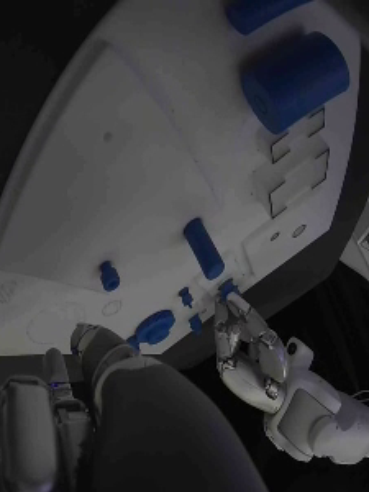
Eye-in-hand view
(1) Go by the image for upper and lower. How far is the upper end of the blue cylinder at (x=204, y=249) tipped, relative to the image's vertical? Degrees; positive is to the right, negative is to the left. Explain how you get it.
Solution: Ends: upper (x=189, y=222); lower (x=218, y=276)
Result: -29
